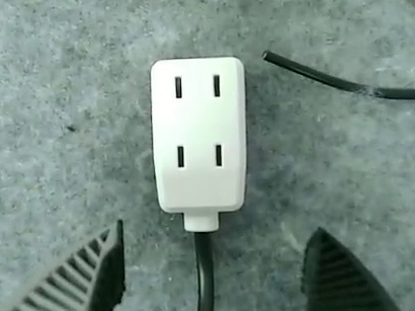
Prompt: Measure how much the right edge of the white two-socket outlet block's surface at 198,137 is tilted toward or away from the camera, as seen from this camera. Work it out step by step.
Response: Normal (right, down, forward): x=0.03, y=0.05, z=-1.00
Result: 1° away from the camera

